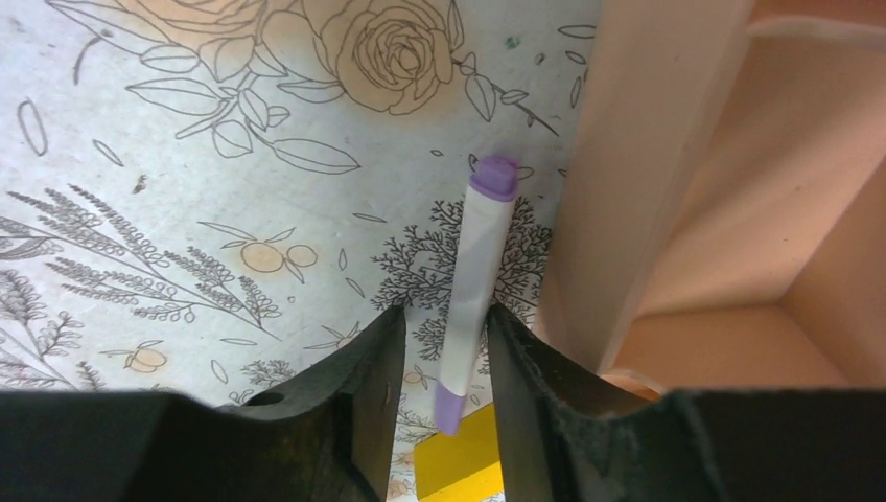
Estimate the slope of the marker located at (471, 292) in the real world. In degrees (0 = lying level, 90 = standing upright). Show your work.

Ends: upper (497, 157); lower (443, 433)
Axis, lower to upper (right, down, forward): [0.10, -0.77, -0.63]
Up: [0.13, 0.65, -0.75]
Result: 0°

